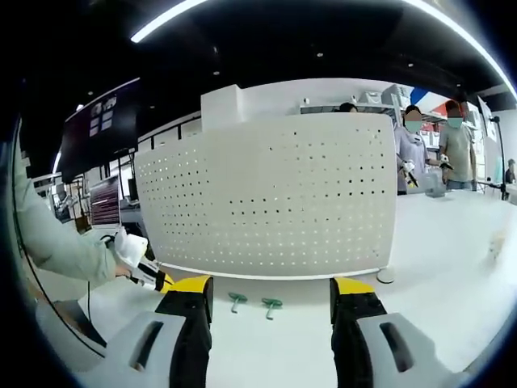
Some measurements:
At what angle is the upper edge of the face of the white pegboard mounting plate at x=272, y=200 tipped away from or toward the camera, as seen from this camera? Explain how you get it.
Normal (right, down, forward): (-0.24, 0.19, -0.95)
Result: Toward by 13 degrees

